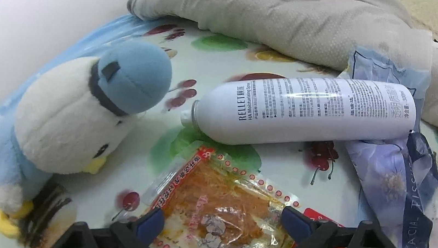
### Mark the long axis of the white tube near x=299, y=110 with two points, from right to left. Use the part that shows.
x=415, y=111 and x=181, y=122

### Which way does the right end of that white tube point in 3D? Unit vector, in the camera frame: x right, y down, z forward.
x=0.97, y=-0.10, z=-0.20

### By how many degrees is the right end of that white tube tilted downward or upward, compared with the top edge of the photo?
upward by 3°

